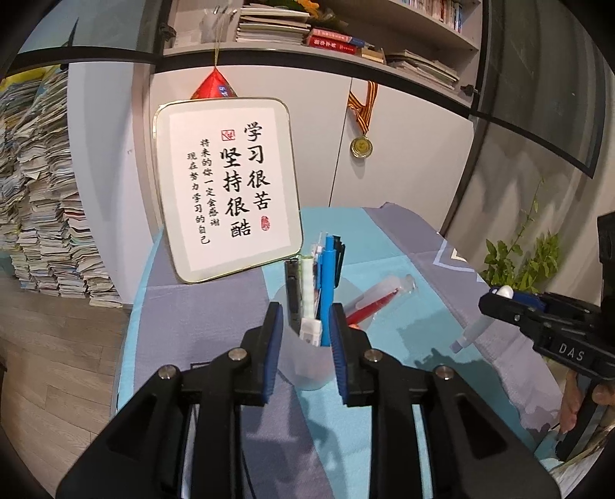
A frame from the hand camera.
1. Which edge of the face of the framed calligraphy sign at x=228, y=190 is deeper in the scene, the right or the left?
The right edge
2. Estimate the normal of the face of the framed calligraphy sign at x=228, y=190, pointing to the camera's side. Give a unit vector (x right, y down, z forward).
[0.52, 0.17, -0.83]
